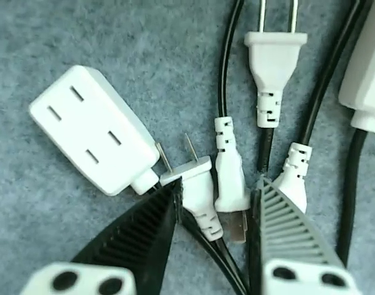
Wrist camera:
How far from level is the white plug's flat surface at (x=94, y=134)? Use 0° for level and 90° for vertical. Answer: 0 degrees
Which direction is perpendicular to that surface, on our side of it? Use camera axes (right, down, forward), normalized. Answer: [-0.06, 0.20, -0.98]
